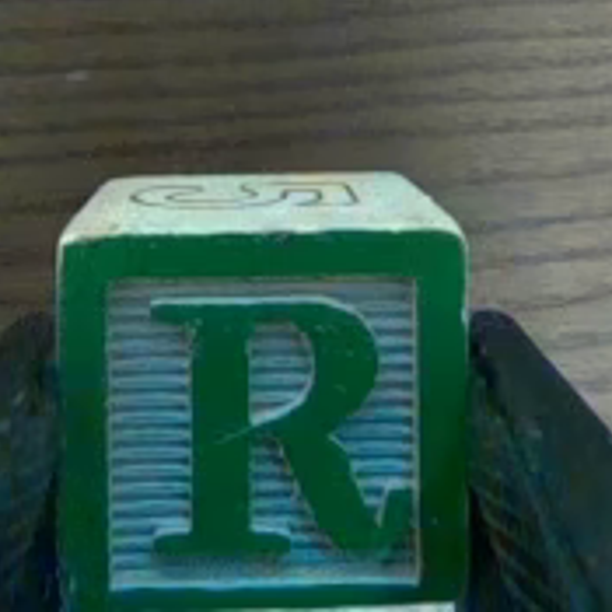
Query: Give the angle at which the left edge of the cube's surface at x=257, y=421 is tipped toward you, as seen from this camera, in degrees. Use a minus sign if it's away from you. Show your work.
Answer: Normal (right, down, forward): (0.07, 0.20, -0.98)
Result: 1
